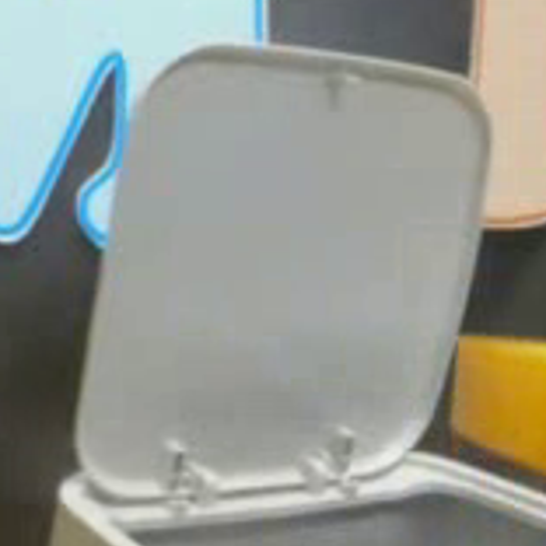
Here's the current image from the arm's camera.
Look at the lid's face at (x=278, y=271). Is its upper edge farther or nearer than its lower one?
Nearer.
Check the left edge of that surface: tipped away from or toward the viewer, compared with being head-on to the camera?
Toward the viewer.
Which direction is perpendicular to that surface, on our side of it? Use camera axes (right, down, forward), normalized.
x=0.60, y=0.16, z=-0.78
